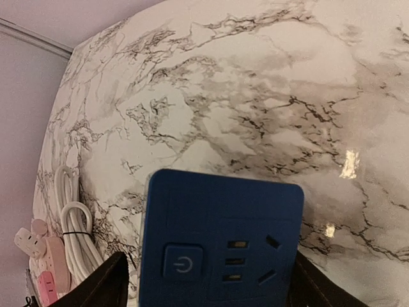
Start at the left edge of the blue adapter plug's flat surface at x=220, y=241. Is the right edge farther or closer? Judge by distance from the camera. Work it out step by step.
Normal (right, down, forward): (0.19, -0.11, -0.97)
Result: Farther.
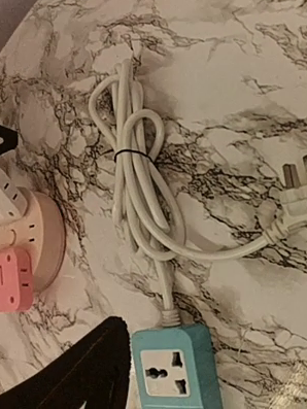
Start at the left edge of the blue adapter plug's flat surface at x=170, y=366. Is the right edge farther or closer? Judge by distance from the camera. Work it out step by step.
Normal (right, down, forward): (-0.52, -0.20, -0.83)
Result: Closer.
